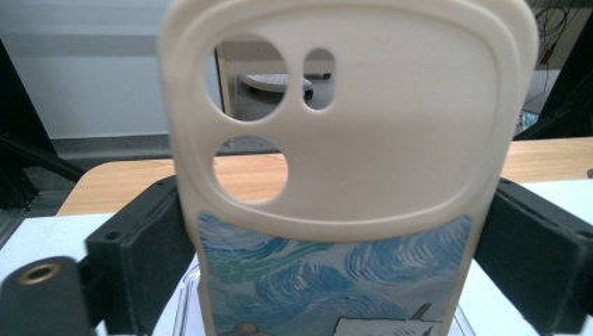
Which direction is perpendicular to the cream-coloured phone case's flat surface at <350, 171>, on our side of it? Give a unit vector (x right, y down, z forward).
(0.03, 0.35, -0.94)

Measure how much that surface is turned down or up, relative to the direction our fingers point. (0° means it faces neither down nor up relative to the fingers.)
3 degrees down

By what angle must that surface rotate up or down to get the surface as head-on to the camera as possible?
turn it 22 degrees up

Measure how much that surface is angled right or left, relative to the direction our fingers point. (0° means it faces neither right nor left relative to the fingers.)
2 degrees right

